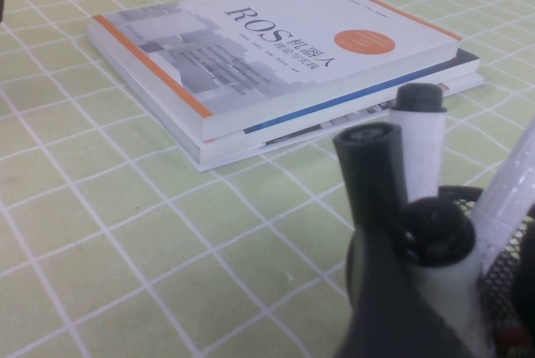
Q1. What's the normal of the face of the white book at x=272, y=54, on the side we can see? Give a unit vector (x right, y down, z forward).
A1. [0.08, -0.76, -0.64]

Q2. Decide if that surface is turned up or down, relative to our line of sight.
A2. Up.

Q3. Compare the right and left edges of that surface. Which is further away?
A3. The right edge.

